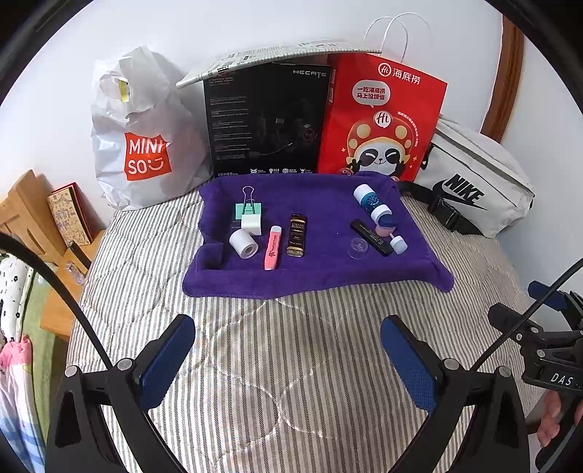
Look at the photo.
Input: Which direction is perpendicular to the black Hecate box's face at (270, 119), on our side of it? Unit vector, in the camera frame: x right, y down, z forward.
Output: [0.12, 0.73, -0.67]
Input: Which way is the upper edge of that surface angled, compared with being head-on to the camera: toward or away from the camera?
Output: Toward the camera.
